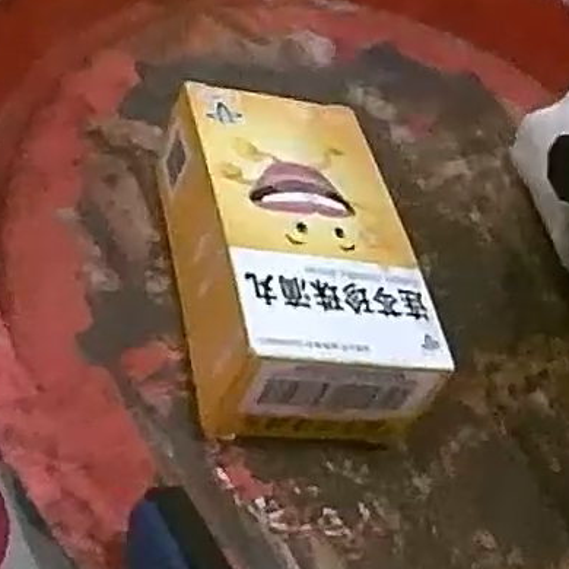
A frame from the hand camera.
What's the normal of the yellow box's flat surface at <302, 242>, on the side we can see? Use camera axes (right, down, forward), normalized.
[0.38, -0.64, -0.67]
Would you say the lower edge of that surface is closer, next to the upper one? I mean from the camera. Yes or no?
yes
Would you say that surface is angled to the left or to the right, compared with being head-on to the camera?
right
